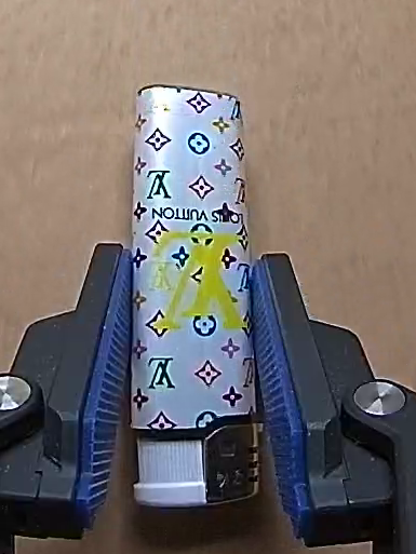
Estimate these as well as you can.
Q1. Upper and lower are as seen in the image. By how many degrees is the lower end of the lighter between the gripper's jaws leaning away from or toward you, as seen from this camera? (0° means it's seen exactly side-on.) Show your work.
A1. Ends: lower x=194, y=507; upper x=188, y=85
Axis, upper to lower (right, down, forward): [0.02, 0.97, -0.23]
Result: 13 degrees toward

